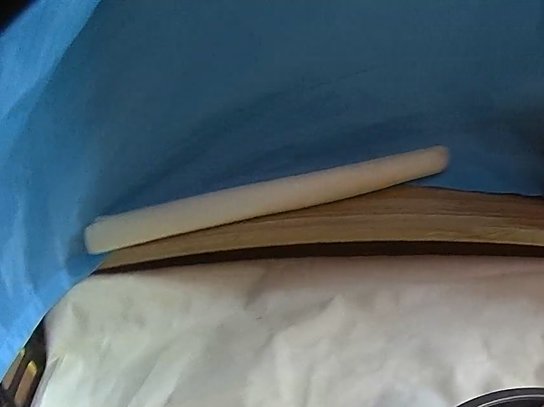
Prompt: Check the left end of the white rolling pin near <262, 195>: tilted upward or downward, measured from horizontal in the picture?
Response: Downward.

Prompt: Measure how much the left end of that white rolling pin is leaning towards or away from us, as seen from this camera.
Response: 0°.

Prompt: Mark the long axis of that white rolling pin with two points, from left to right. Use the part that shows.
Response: <85, 250> and <448, 170>

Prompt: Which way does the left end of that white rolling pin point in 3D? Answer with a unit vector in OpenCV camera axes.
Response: (-0.99, 0.16, -0.02)

